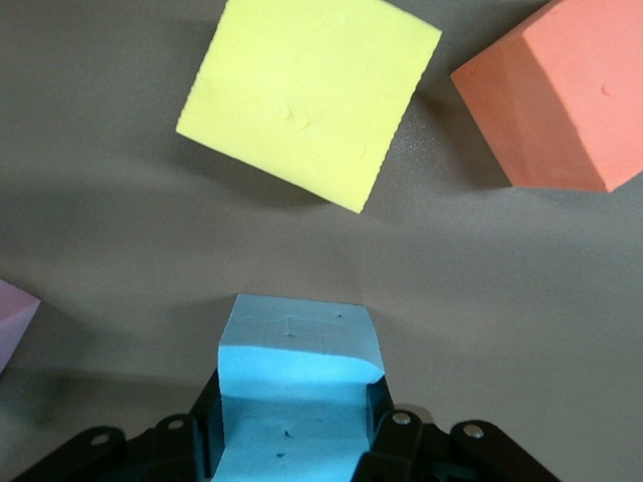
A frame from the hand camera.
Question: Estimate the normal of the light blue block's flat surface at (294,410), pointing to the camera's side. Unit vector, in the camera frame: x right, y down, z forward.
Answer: (0.04, 0.17, -0.98)

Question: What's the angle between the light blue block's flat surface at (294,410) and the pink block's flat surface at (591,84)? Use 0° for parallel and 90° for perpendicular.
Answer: 1°

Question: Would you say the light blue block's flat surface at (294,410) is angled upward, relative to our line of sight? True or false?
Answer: false

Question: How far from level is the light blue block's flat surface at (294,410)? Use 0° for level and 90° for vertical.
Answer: 2°

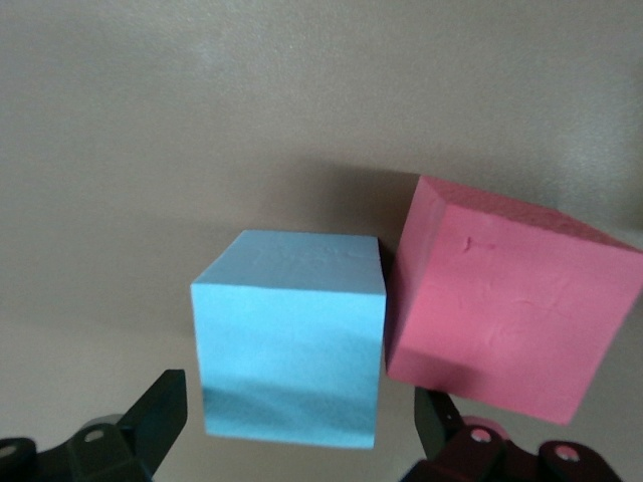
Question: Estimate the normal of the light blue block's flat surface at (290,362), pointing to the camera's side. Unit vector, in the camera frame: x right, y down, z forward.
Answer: (-0.05, 0.29, -0.96)

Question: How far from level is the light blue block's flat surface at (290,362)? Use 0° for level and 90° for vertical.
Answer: 2°

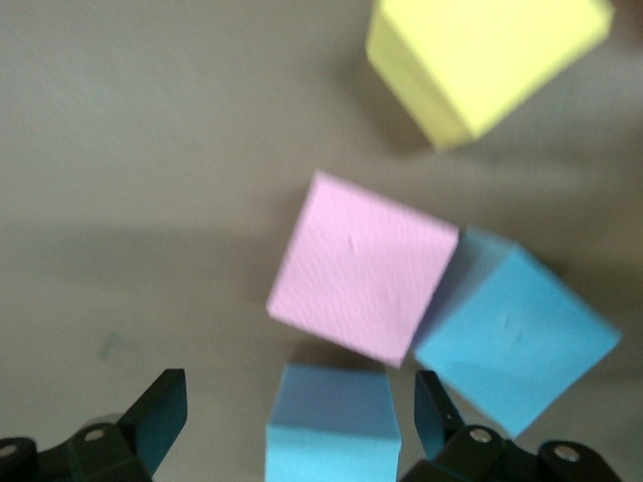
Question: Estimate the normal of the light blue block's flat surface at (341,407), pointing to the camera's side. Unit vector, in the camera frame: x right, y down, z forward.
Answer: (0.15, -0.97, -0.17)

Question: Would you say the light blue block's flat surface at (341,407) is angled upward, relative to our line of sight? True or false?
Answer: true

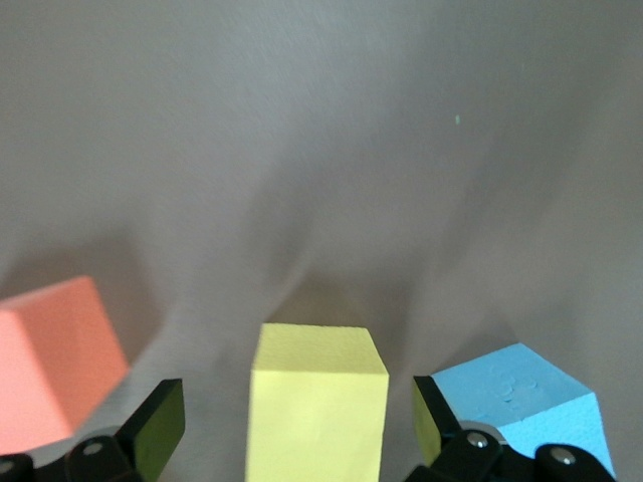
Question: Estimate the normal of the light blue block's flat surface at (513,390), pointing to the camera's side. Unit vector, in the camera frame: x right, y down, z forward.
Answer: (-0.34, -0.92, -0.19)

